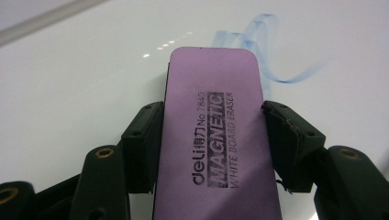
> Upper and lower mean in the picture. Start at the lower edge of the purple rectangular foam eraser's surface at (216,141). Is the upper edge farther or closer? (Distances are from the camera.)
farther
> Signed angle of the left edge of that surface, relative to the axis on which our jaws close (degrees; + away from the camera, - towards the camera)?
-2
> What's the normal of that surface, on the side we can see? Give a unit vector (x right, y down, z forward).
x=0.03, y=-0.43, z=-0.90
